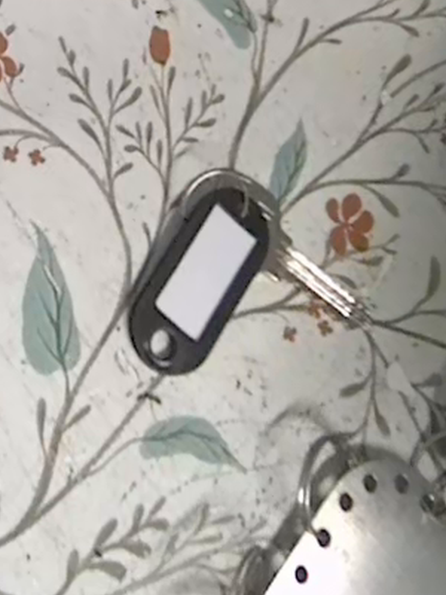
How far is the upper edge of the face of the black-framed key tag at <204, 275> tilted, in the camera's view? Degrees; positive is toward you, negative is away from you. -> -3
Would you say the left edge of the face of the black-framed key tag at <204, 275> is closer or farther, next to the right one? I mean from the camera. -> Closer.
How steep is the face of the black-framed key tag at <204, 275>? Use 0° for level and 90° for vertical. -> 5 degrees.
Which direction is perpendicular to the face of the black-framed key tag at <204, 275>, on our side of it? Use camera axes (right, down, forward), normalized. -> [0.49, -0.03, -0.87]
